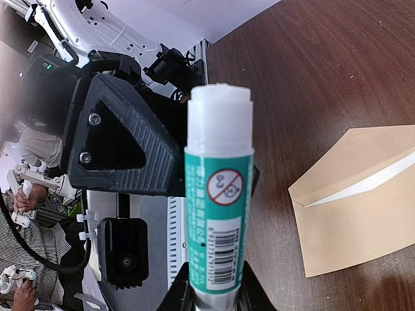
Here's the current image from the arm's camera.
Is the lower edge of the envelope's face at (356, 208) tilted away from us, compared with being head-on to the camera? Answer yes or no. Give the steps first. Normal (right, down, forward): x=-0.65, y=-0.37, z=-0.67
Result: No
